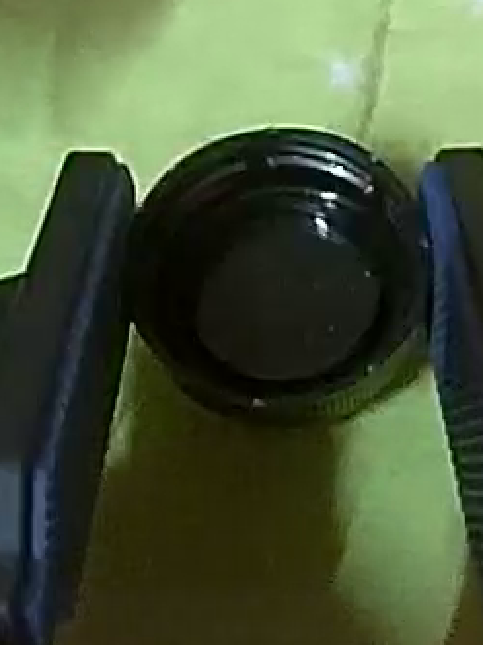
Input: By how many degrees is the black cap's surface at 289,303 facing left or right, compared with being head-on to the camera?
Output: left by 2°
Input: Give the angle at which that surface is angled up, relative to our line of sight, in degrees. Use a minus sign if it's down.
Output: -1
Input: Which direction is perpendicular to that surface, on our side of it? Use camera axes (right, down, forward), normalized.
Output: [-0.08, 0.03, -1.00]
